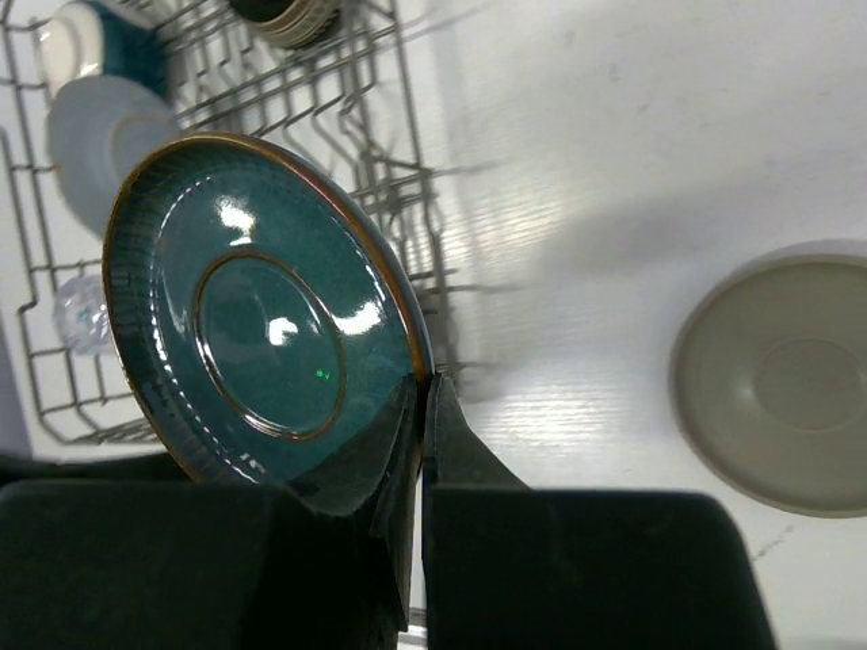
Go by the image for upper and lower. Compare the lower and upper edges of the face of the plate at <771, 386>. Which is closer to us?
the upper edge
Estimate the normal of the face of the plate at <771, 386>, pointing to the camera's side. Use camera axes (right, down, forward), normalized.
[-0.50, 0.14, -0.85]
